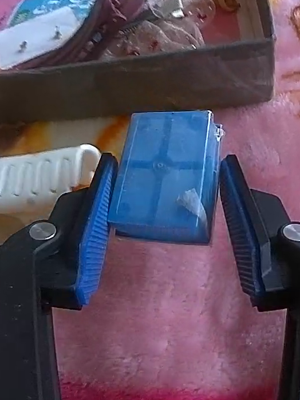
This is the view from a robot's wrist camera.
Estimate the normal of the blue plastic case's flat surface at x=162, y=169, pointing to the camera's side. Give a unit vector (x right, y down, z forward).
x=-0.28, y=-0.30, z=-0.91
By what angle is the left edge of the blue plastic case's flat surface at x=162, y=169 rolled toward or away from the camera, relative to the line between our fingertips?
14 deg away from the camera
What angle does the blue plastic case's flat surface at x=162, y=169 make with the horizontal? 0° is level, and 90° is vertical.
9 deg
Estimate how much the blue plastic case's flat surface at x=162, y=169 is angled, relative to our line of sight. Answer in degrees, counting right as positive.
-15
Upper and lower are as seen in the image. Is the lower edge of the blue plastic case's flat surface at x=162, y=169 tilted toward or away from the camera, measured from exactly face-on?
Toward the camera
